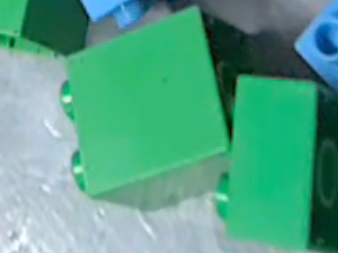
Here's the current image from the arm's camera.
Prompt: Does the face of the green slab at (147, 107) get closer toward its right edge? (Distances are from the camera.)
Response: Yes

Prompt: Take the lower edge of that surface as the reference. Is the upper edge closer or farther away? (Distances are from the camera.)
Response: Farther away

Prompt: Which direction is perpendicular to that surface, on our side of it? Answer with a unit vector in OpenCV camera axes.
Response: (-0.45, -0.13, -0.88)

